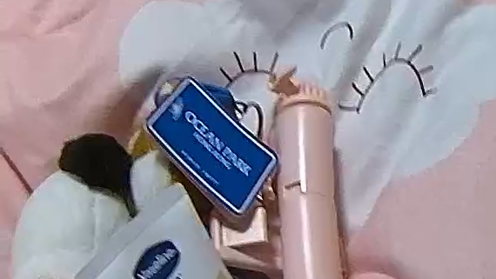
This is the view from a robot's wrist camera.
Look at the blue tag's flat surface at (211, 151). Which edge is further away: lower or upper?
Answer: upper
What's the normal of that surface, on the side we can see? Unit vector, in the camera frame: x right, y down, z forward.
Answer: [0.41, -0.44, -0.80]
